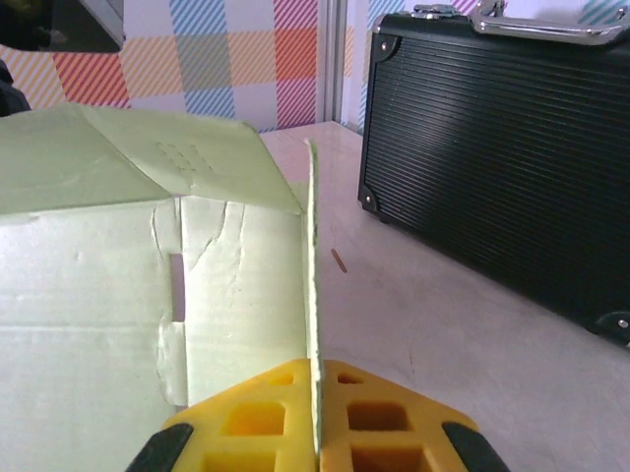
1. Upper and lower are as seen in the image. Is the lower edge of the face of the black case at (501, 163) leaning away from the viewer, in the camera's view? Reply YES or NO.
YES
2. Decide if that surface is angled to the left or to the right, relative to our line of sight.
To the left.
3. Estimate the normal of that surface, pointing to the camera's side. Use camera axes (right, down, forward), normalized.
(-0.75, 0.41, -0.52)
